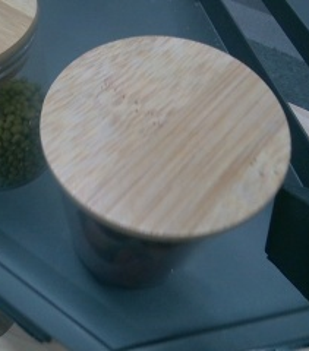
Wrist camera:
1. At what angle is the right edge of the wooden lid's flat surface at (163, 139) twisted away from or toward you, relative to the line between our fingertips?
0 degrees
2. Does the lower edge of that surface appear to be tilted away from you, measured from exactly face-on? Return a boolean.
false
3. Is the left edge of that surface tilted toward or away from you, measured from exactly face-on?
toward
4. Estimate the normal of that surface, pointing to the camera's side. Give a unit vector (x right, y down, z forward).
x=0.15, y=-0.46, z=-0.88
